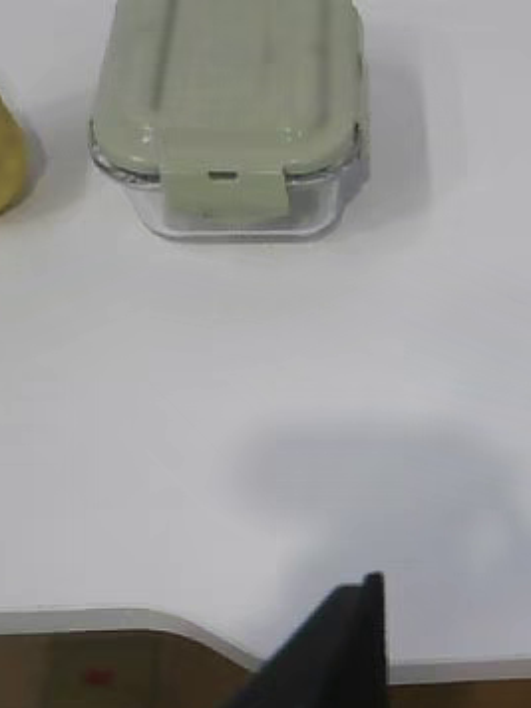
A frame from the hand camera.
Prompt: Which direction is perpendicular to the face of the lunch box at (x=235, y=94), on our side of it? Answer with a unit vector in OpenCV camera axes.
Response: (-0.07, -0.66, -0.75)

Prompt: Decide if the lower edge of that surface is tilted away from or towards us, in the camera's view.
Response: towards

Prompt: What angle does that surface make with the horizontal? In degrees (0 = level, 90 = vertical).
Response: 3 deg

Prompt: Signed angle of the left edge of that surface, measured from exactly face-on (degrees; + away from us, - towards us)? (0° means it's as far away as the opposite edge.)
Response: 6

